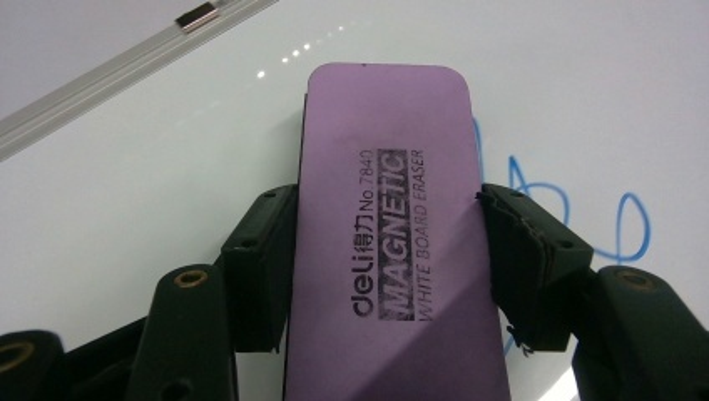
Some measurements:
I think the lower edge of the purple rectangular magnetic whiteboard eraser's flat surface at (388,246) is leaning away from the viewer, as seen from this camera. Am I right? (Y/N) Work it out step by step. Normal (right, down, forward): x=0.03, y=-0.38, z=-0.93
Result: N
